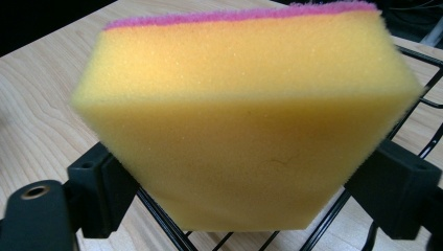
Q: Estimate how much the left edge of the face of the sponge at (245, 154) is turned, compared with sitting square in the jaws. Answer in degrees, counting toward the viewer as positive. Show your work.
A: Normal (right, down, forward): [-0.05, 0.80, -0.60]
Line between the fingertips: [1.00, 0.01, 0.01]
Result: -3
